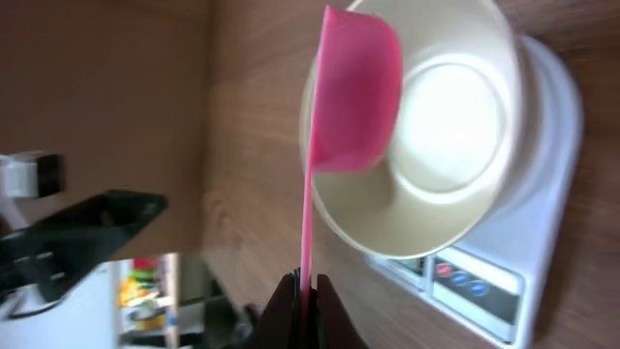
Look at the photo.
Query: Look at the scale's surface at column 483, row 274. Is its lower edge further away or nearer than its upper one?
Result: Further away
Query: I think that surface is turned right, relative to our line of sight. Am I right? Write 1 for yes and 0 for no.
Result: 0
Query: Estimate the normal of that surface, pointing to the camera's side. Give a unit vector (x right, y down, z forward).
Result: (-0.84, 0.12, -0.53)
